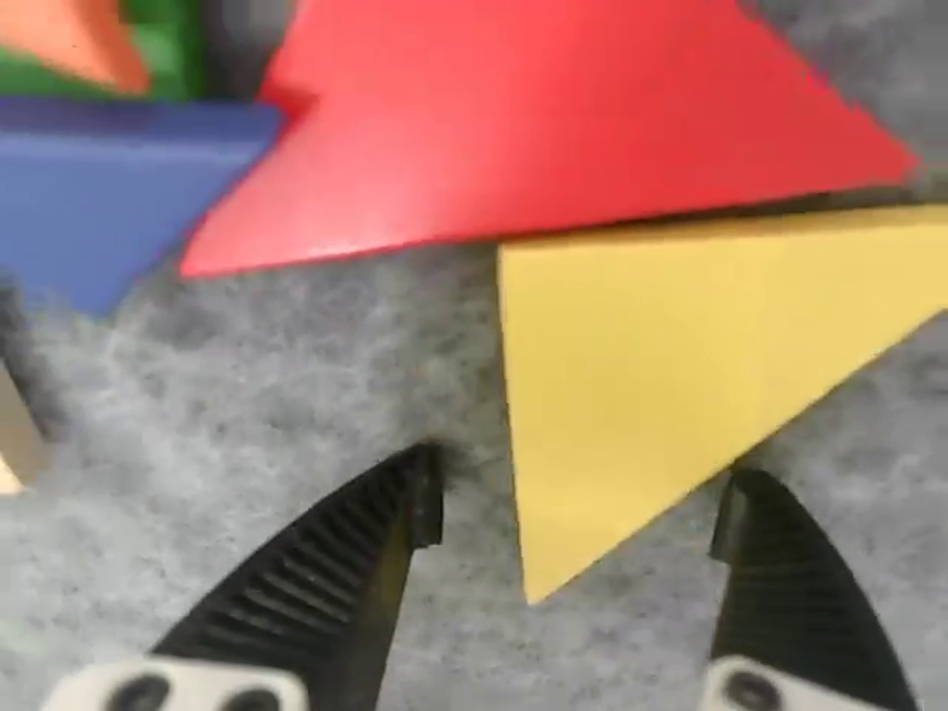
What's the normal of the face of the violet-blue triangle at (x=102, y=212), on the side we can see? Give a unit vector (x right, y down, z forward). [0.02, 0.80, -0.60]
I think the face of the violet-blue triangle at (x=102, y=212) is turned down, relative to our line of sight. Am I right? Yes
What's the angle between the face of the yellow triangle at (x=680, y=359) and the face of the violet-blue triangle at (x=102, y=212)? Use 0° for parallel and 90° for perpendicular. 23 degrees
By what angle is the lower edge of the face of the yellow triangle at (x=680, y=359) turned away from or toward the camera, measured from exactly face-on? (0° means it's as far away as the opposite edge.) 31 degrees away
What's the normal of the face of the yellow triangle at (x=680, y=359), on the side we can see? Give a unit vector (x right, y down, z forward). [-0.07, 0.51, -0.86]
